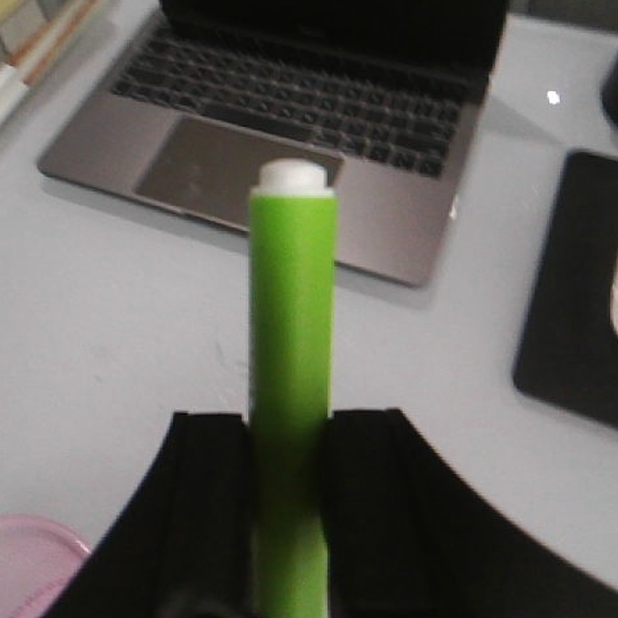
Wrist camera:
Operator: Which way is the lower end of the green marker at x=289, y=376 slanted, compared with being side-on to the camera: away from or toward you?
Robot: away
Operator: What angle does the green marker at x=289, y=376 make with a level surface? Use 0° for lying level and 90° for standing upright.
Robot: 45°
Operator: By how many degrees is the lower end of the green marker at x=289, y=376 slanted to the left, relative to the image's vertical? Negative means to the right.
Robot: 1
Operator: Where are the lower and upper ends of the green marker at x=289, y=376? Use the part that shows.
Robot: x=286, y=617 and x=292, y=160
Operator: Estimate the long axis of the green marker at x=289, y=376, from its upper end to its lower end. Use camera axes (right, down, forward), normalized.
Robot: [-0.02, 0.97, 0.25]
